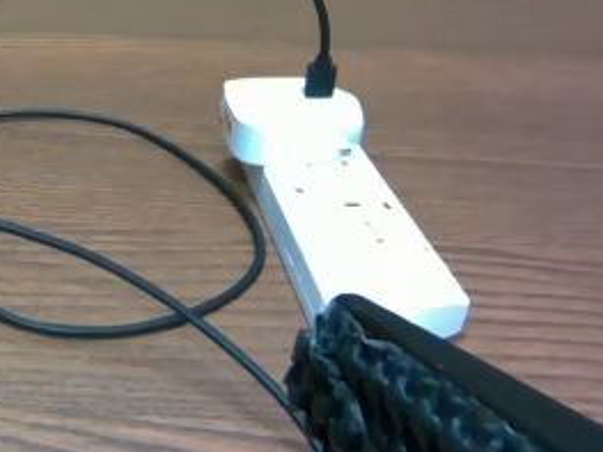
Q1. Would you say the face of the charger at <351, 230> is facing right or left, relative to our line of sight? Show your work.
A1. Normal (right, down, forward): [0.16, -0.78, -0.61]
Result: Right.

